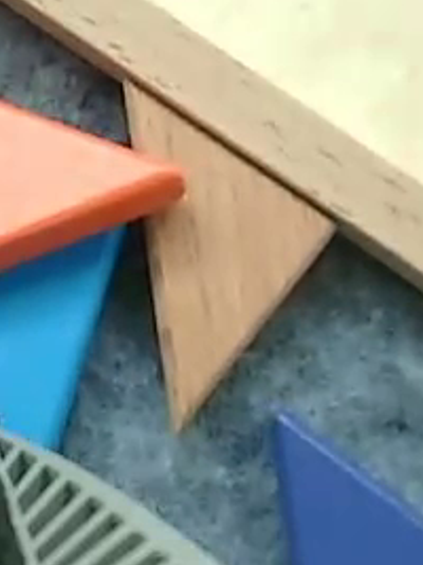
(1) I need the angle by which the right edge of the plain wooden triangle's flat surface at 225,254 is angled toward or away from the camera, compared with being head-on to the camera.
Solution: 2 deg away.
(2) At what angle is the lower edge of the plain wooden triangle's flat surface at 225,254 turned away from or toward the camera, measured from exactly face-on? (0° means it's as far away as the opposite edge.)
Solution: 7 deg toward.
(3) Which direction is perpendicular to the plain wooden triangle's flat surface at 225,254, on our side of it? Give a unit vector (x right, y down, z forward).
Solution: x=0.02, y=-0.09, z=-1.00
